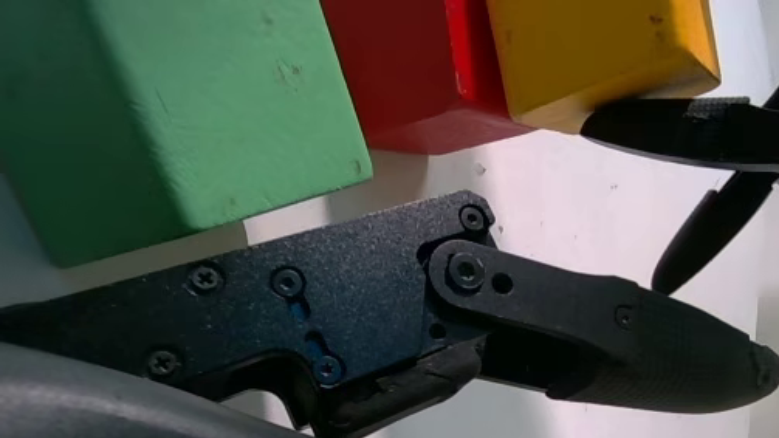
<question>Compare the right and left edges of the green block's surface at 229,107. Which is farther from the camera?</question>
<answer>the right edge</answer>
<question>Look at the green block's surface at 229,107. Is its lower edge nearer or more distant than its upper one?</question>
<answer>nearer</answer>
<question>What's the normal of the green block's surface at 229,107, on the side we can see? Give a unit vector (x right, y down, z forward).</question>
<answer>(0.73, -0.18, -0.66)</answer>
